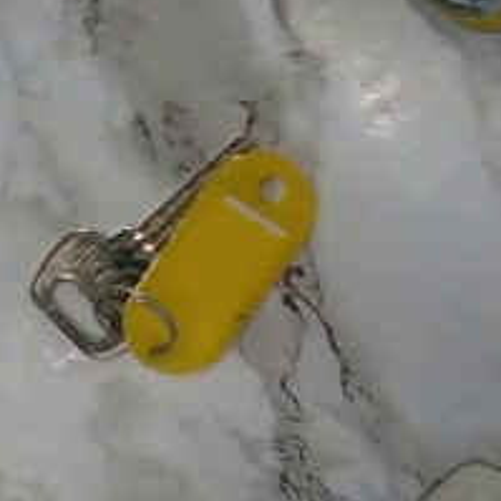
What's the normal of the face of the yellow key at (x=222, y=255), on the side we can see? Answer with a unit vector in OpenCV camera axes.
[0.09, 0.21, -0.97]
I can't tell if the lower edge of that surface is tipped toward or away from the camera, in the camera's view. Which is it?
away from the camera
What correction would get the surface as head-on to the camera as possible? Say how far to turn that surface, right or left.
turn it left by 3 deg
